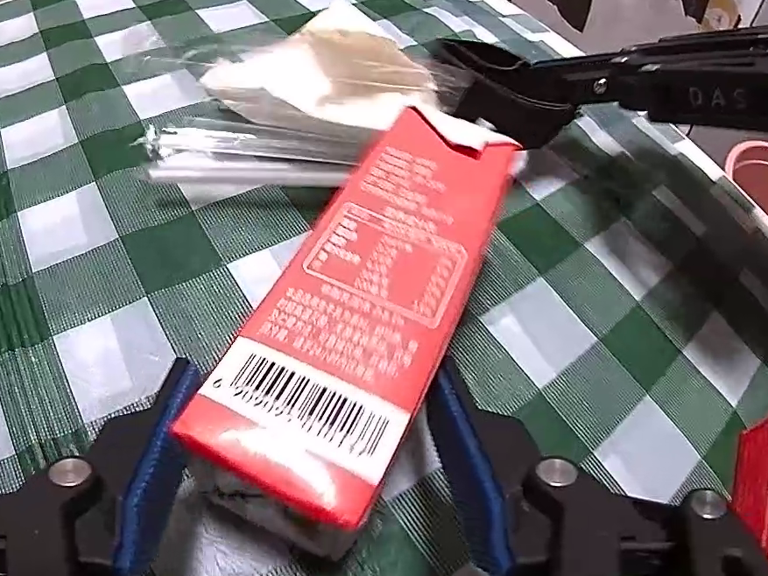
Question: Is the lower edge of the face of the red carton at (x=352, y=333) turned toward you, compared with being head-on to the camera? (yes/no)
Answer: Yes

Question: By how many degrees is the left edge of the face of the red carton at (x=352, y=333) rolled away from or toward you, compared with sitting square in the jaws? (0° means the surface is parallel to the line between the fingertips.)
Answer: Toward me by 5 deg

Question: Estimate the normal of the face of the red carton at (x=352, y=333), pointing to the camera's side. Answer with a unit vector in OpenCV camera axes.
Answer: x=0.20, y=-0.53, z=-0.82

